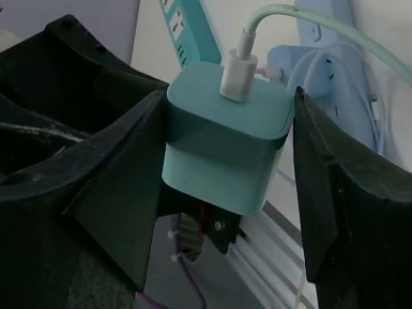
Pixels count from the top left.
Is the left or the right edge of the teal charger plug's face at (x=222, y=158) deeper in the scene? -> Left
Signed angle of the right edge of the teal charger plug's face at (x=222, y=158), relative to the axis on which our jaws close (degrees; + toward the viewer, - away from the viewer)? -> 14
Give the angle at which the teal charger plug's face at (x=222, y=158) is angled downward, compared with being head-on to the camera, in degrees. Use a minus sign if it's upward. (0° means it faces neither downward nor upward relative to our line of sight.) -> 45
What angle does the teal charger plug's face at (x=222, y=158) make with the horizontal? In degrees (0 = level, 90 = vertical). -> 47 degrees
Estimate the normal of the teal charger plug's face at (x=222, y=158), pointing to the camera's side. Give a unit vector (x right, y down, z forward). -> [-0.33, 0.66, -0.67]
